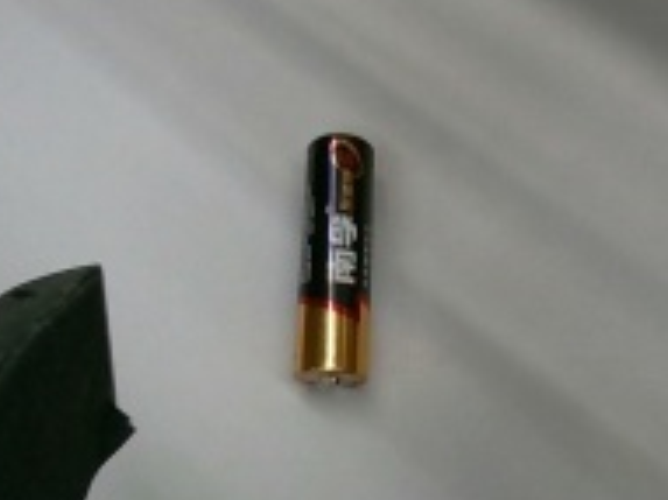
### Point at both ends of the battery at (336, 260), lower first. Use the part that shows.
(330, 386) and (342, 135)

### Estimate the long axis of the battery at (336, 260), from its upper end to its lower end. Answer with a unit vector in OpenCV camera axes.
(-0.05, 0.94, -0.33)

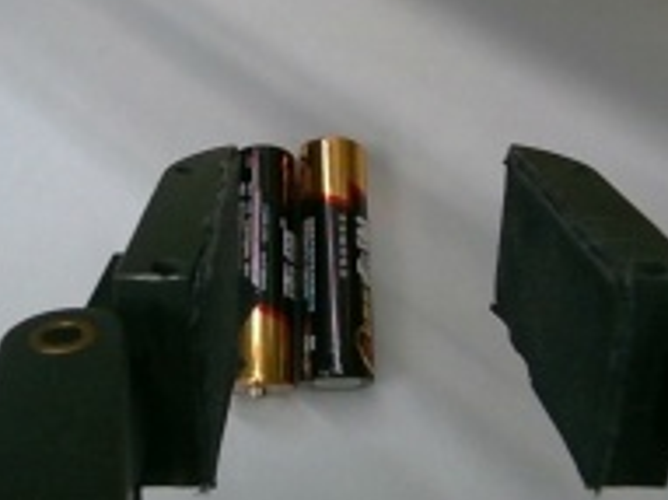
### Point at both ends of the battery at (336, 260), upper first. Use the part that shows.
(330, 137) and (341, 387)

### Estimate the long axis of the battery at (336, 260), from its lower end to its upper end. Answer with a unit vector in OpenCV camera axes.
(-0.04, -0.94, 0.33)

